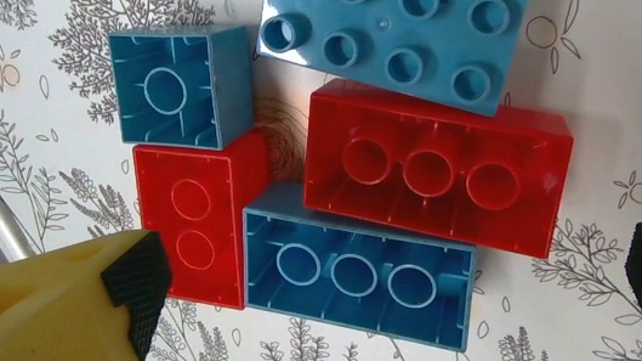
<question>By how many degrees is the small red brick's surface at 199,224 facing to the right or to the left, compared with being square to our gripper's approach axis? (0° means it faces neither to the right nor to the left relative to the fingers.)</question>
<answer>12 degrees left.</answer>
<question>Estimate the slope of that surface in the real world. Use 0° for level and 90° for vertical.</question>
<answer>1 degree.</answer>
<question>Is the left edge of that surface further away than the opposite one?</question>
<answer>Yes.</answer>
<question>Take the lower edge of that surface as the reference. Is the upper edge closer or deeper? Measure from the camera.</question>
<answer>Closer.</answer>
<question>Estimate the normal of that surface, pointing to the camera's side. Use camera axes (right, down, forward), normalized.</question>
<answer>[-0.33, 0.40, -0.86]</answer>
